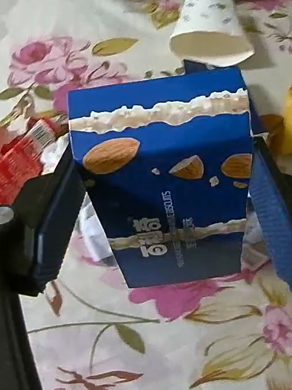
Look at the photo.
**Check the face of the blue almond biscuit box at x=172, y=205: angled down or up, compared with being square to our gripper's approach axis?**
down

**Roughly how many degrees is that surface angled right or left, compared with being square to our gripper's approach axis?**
5° right

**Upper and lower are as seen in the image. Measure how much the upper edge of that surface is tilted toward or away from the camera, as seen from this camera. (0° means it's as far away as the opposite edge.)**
51° toward the camera

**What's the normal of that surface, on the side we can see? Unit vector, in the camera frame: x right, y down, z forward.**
x=0.04, y=0.75, z=-0.66

